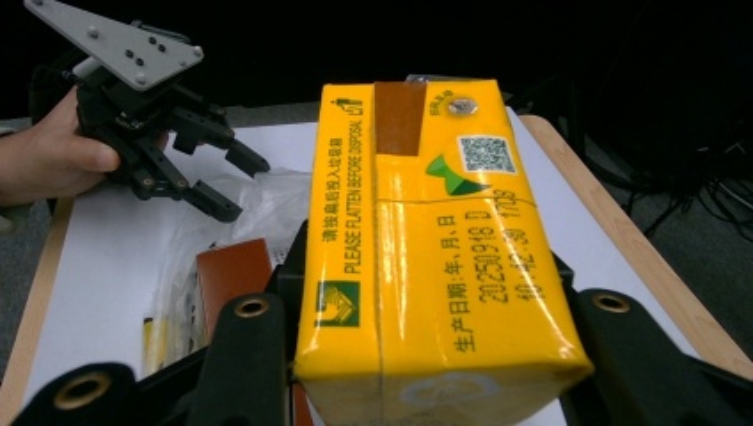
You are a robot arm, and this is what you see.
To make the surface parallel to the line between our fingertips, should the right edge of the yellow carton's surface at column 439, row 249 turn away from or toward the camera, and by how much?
Turn it 3 deg away from the camera
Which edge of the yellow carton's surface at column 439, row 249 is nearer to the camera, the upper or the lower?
Lower
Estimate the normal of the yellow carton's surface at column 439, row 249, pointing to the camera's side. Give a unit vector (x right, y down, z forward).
x=-0.05, y=-0.57, z=-0.82
